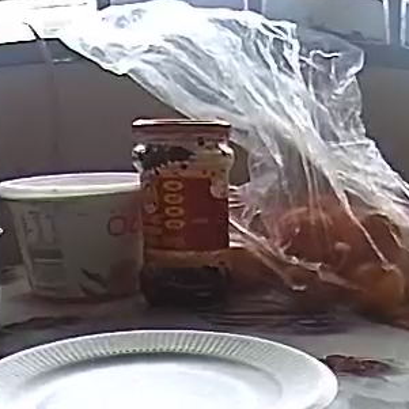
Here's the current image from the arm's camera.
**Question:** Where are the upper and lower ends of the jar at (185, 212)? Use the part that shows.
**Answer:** (182, 118) and (186, 306)

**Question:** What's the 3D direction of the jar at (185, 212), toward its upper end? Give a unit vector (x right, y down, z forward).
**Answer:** [0.00, -0.99, -0.11]

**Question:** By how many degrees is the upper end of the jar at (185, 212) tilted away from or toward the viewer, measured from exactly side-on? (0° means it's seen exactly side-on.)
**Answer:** Toward by 7°

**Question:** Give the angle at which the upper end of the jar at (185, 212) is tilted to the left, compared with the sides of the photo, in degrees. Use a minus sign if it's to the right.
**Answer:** 1

